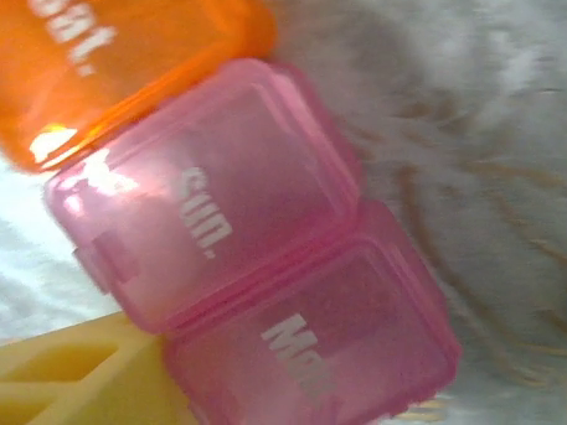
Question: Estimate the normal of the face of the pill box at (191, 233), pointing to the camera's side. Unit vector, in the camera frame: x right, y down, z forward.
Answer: (-0.20, 0.28, -0.94)

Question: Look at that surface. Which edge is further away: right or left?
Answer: The left edge.

